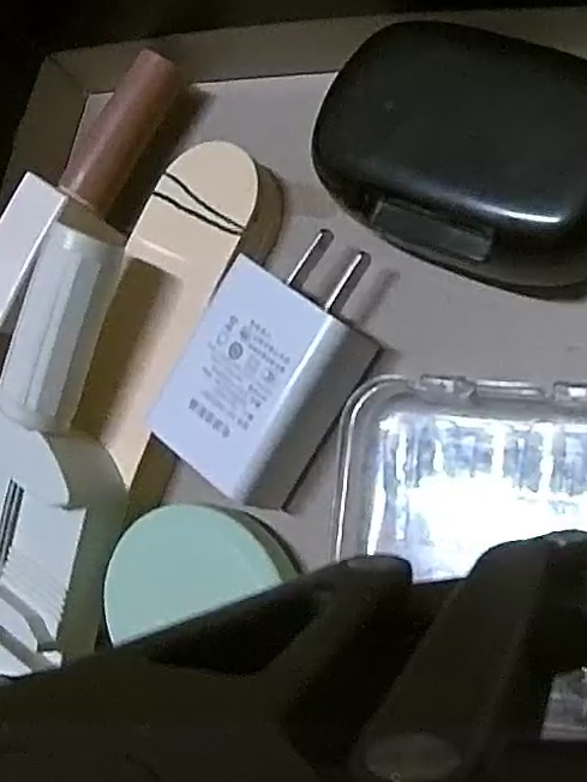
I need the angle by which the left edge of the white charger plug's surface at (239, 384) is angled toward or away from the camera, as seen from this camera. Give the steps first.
Normal (right, down, forward): x=-0.43, y=-0.17, z=-0.88
Result: Away from the camera by 30 degrees

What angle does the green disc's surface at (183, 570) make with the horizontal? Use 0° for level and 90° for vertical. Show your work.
Normal (right, down, forward): x=-0.43, y=-0.23, z=-0.88
Up: x=-0.45, y=-0.20, z=-0.87
Result: 2 degrees

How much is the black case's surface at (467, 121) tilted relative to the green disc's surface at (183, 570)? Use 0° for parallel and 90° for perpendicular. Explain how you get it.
Normal (right, down, forward): x=-0.45, y=-0.16, z=-0.88
Other normal: x=-0.43, y=-0.23, z=-0.88
Result: 4 degrees

